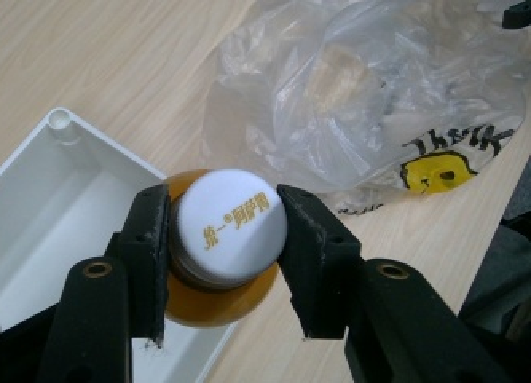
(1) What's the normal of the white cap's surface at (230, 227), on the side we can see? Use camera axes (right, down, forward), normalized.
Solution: [0.38, -0.26, -0.89]
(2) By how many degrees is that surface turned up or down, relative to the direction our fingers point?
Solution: 33 deg up
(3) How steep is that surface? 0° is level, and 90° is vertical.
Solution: 10 deg
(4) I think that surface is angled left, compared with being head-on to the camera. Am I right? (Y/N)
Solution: N
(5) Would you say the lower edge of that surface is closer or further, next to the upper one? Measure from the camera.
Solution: closer
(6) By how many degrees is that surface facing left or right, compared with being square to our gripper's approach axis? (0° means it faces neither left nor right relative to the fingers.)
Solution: 13 deg right
